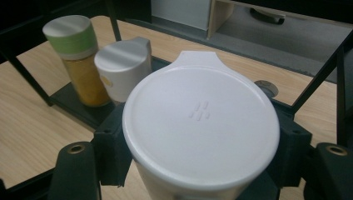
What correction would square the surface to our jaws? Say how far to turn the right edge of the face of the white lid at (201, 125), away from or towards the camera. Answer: turn it 2 deg away from the camera
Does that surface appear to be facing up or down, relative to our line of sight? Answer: up
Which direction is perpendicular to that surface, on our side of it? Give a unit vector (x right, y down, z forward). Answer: [-0.03, -0.69, -0.72]
